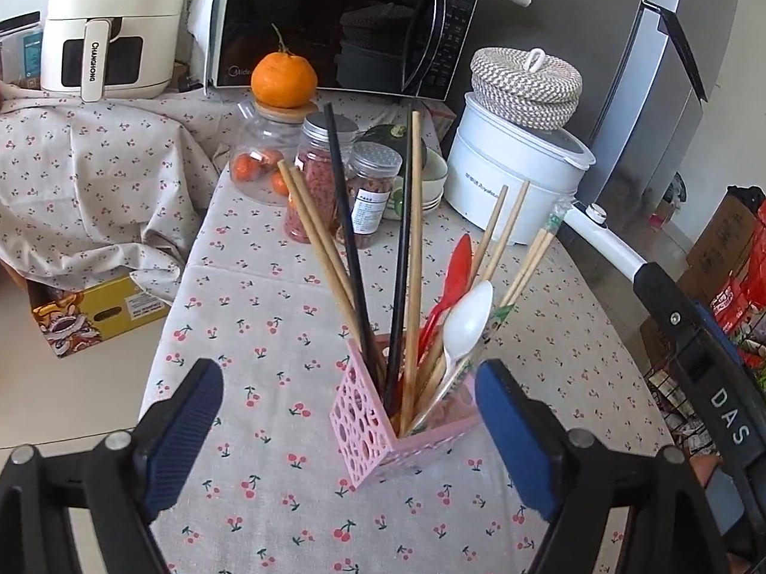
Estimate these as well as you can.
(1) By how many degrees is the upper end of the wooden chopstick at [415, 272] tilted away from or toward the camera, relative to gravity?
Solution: away by 27 degrees
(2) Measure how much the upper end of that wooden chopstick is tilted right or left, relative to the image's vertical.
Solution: right by 2 degrees
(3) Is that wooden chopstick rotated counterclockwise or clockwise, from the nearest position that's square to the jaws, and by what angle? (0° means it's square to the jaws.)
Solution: 0 degrees
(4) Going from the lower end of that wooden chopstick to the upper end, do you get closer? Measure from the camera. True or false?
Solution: true
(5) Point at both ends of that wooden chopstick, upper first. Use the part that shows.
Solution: [415, 111] and [405, 433]
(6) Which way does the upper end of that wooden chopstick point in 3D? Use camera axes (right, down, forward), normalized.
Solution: (0.02, -0.98, -0.20)
